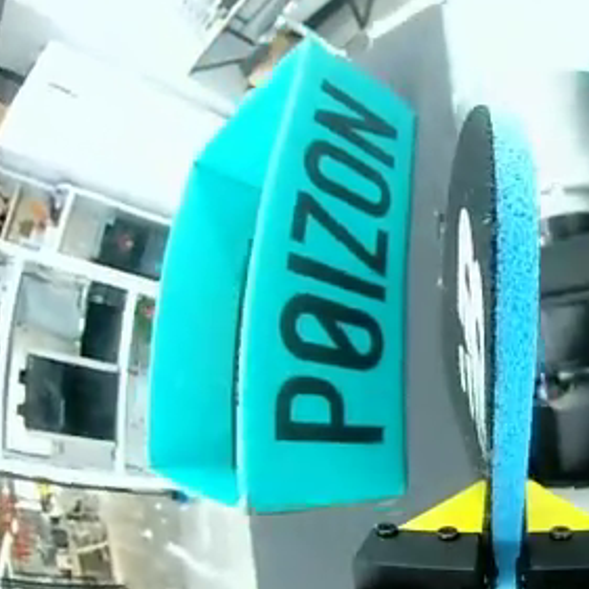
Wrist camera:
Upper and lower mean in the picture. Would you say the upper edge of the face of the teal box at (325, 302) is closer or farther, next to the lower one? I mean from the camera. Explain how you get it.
Normal (right, down, forward): (0.53, -0.18, -0.83)
Result: farther
